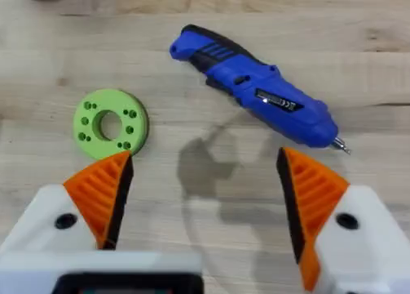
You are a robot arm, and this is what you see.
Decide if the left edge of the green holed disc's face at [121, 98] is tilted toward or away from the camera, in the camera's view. away
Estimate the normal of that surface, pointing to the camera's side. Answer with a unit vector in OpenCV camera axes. (-0.11, 0.03, -0.99)
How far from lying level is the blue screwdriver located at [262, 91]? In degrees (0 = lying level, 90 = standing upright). 2°
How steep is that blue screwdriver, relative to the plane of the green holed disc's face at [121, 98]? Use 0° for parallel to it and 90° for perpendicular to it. 2°
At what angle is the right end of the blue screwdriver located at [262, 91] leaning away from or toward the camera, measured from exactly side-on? toward by 4°
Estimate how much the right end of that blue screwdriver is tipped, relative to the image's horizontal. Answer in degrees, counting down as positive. 36
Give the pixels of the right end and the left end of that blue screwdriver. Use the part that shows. [348, 154] and [179, 32]
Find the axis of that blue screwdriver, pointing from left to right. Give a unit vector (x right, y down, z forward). (0.78, 0.61, -0.10)
